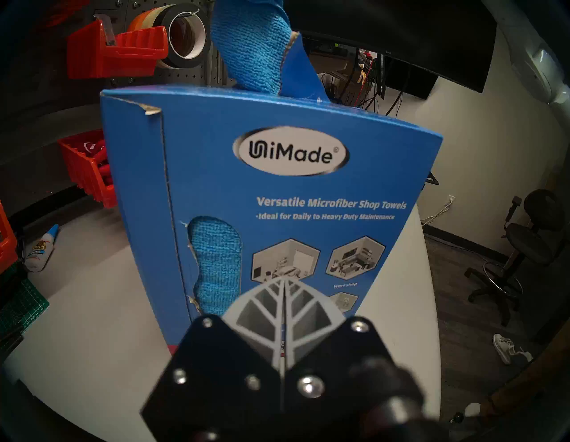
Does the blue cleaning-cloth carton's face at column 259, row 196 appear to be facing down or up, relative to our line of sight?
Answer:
down
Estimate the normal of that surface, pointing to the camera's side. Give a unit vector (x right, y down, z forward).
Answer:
(0.21, 0.53, -0.82)
